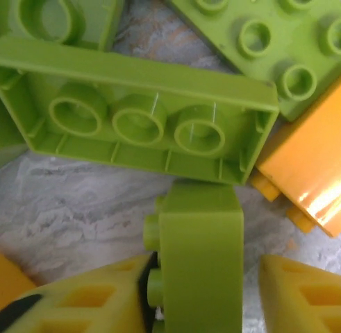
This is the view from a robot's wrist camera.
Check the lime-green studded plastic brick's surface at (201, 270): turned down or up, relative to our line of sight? Down.
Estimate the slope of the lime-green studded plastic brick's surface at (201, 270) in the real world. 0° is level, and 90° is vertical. 2°.
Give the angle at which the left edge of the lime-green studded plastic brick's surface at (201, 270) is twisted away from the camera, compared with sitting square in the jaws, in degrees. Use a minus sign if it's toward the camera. -2
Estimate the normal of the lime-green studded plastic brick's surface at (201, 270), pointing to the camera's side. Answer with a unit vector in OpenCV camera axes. (-0.10, 0.16, -0.98)
